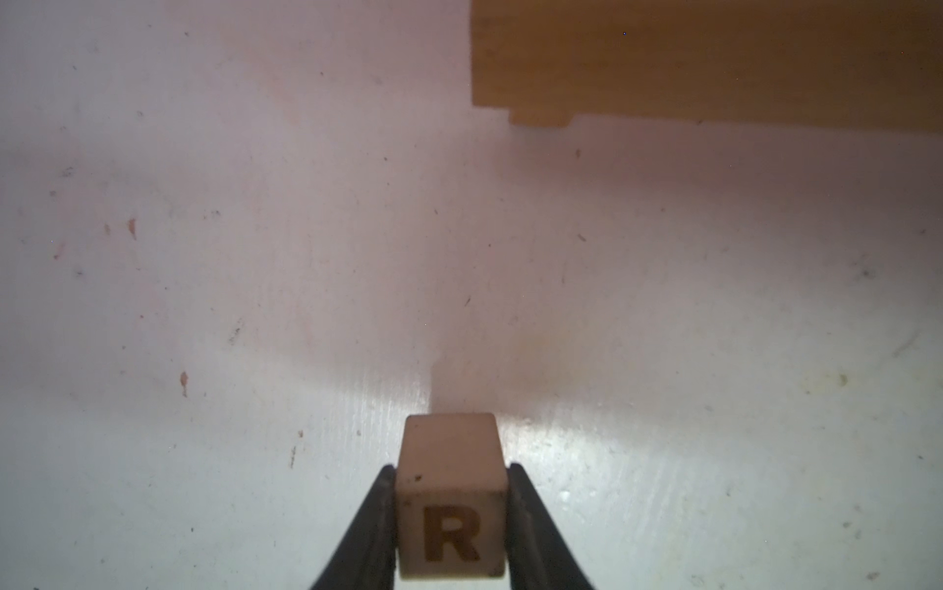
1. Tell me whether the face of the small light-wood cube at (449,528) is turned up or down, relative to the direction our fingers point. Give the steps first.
Normal (right, down, forward): (0.06, 0.13, -0.99)
Fingers: (-0.03, -0.45, 0.89)
Result: Up.
